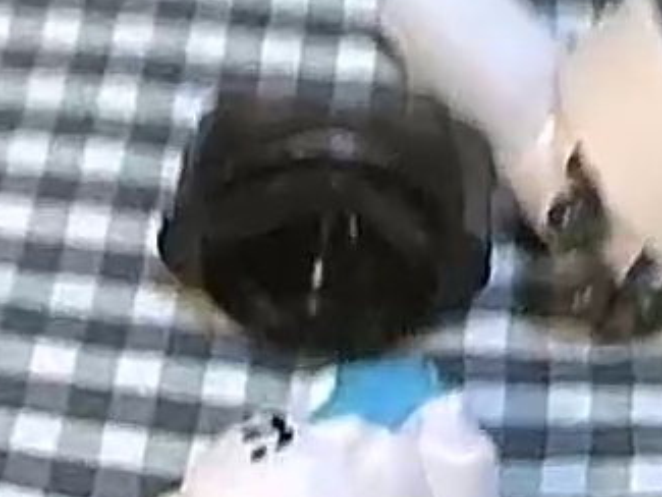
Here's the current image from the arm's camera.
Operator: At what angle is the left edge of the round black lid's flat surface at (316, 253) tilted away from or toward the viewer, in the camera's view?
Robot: 2 degrees away.
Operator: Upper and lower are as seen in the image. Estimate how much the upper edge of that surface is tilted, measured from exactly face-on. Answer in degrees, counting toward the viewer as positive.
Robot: 35
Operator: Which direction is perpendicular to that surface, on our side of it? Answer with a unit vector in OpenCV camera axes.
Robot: [-0.02, 0.57, -0.82]
